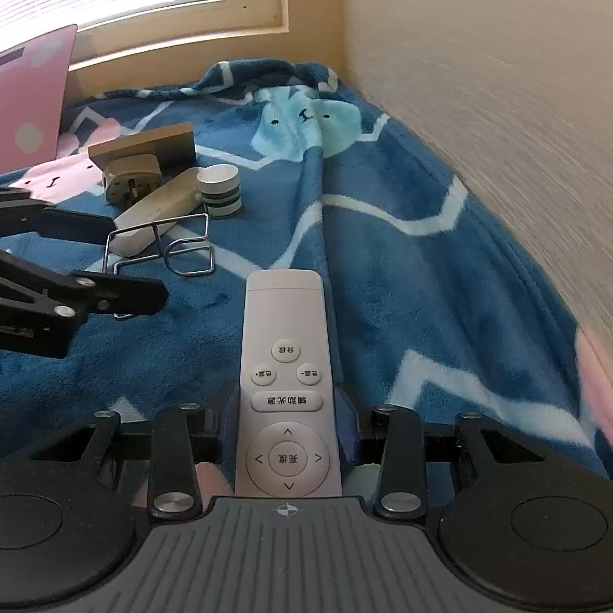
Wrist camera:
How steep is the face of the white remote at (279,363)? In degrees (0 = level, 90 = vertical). 4°
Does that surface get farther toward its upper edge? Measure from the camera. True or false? true
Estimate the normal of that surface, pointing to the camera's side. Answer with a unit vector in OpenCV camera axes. (0.04, -0.65, -0.76)
